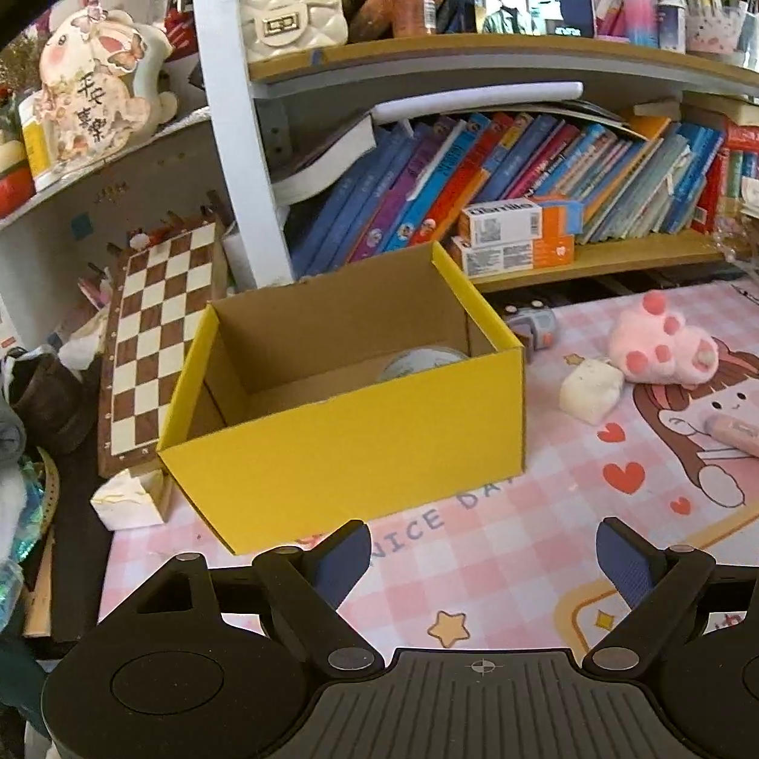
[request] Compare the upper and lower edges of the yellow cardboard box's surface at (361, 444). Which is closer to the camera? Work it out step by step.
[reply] Normal (right, down, forward): x=0.16, y=0.56, z=-0.81
Result: upper
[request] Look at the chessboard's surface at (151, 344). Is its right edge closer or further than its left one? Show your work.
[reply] Normal (right, down, forward): x=-0.12, y=-0.41, z=-0.90
Result: closer
